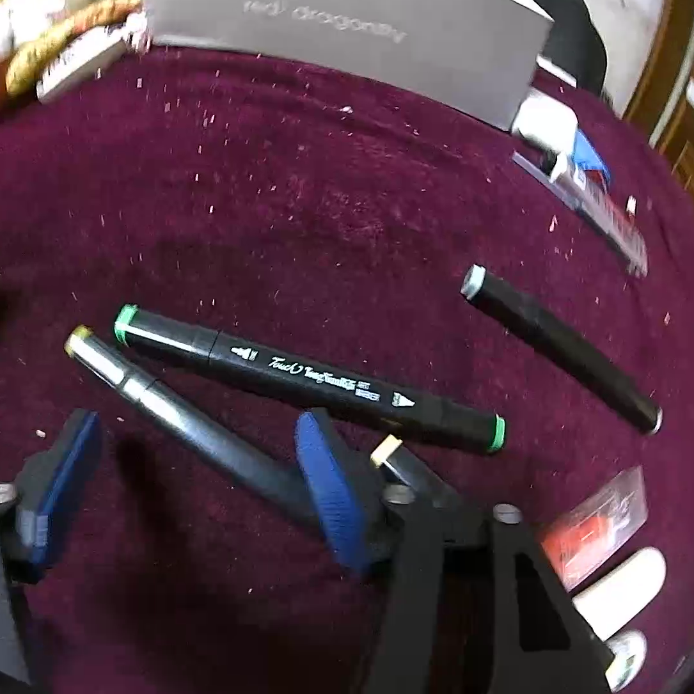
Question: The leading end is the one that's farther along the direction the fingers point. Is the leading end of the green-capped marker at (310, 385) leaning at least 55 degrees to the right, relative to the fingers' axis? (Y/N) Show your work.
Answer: Ends: left (113, 322); right (505, 441)
Axis, right to left (right, down, forward): (-0.94, -0.29, -0.16)
Fingers: (-0.36, -0.33, 0.88)
Result: N

